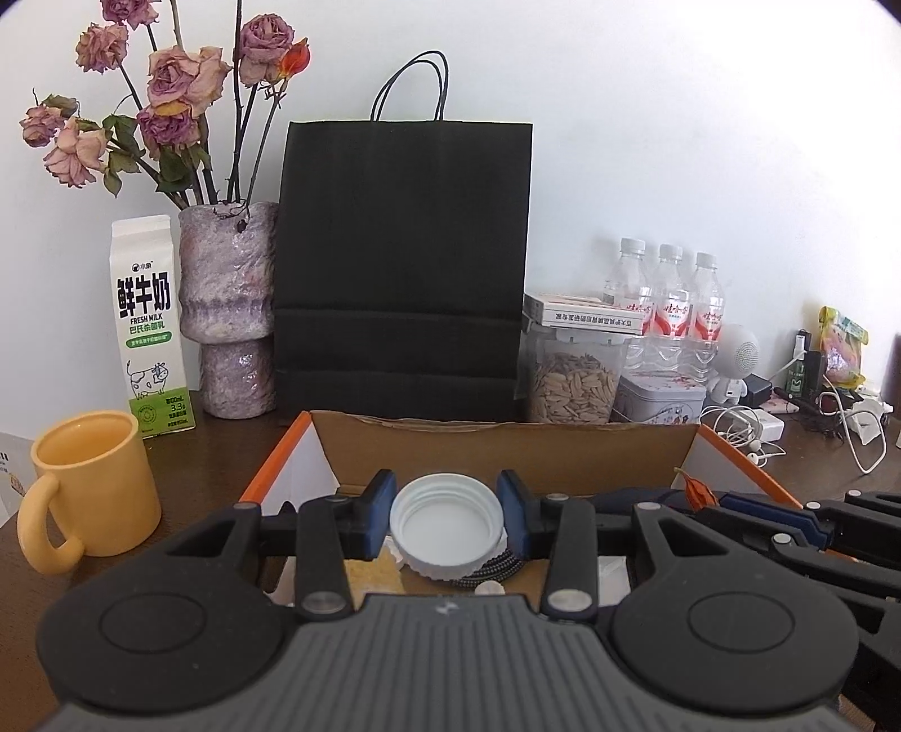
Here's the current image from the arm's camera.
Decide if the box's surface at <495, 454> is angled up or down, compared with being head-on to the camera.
down
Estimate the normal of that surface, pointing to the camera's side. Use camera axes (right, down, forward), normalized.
[0.03, 0.31, -0.95]
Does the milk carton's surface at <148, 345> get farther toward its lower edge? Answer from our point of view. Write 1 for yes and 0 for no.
1
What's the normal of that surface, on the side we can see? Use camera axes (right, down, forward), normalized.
[0.65, 0.24, -0.72]
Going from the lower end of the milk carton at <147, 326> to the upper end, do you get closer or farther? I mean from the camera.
closer
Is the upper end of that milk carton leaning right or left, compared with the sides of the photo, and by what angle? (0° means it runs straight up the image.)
left by 5°
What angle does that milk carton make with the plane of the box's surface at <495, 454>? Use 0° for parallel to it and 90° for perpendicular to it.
3°
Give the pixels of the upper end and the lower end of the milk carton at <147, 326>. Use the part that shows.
<143, 217> and <164, 434>
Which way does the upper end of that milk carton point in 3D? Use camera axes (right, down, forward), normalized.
[0.03, -0.96, -0.26]
